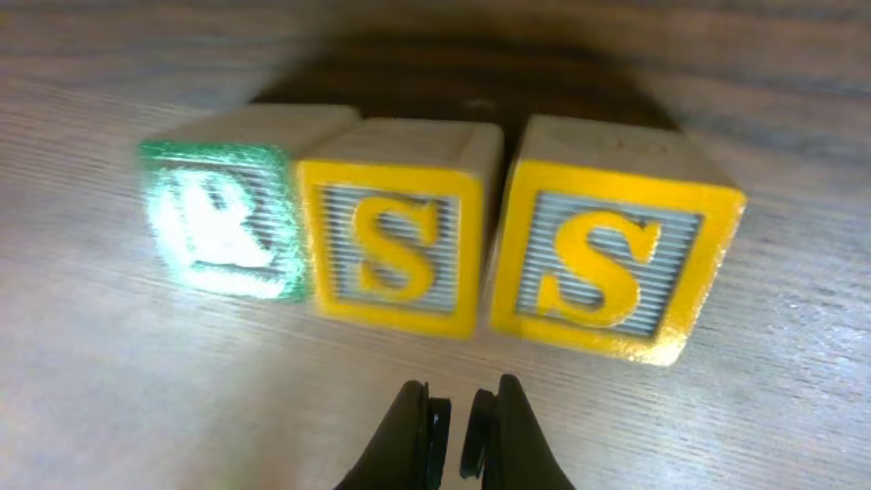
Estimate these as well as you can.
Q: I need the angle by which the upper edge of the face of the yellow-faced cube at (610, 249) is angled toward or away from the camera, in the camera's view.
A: Toward by 28 deg.
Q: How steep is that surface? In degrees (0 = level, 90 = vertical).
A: 0 deg.
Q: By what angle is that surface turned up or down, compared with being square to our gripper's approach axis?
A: Down by 4 deg.
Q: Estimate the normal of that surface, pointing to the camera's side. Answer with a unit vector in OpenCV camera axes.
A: [-0.24, 0.46, -0.85]
